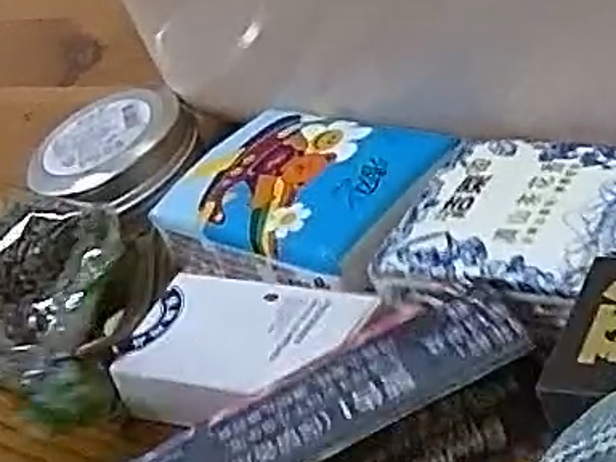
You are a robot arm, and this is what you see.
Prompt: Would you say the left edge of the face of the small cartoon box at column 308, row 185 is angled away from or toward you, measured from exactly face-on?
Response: Away

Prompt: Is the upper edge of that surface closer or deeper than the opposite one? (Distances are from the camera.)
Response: Deeper

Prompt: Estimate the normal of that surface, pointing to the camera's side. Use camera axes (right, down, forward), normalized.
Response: [-0.34, -0.76, -0.56]

